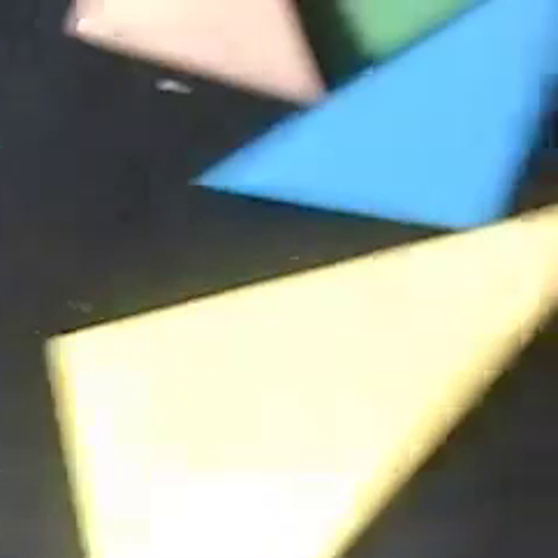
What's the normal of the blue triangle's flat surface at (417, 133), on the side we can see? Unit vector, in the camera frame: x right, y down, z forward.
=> (0.00, 0.01, -1.00)
